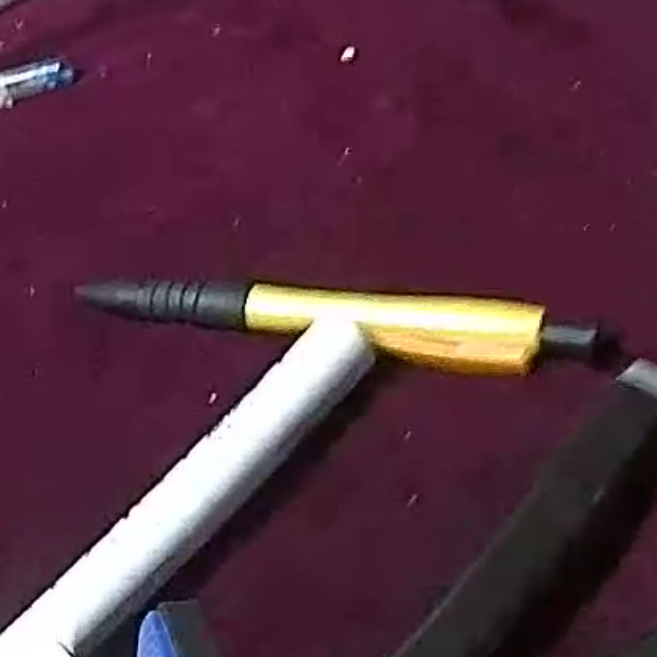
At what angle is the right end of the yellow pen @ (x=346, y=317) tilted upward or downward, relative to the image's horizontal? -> 7 degrees down
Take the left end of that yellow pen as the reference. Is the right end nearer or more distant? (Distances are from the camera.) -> nearer
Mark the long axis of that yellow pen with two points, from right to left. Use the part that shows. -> (x=611, y=350) and (x=77, y=289)
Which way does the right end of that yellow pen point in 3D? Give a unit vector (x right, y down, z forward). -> [0.90, 0.10, -0.43]
